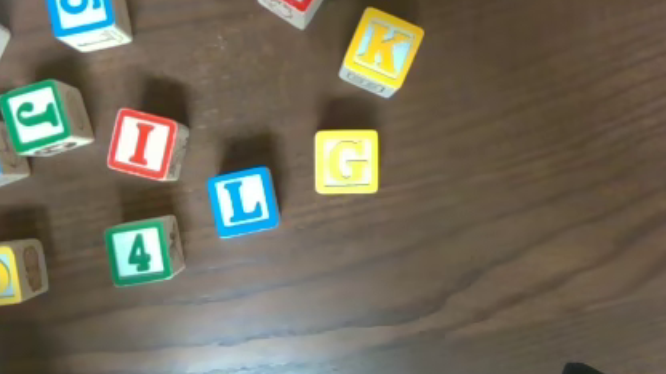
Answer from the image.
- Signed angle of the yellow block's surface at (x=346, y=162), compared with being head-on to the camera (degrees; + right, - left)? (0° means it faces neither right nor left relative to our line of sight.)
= 5
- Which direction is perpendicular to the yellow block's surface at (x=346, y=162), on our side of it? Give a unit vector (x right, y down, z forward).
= (0.05, 0.03, -1.00)
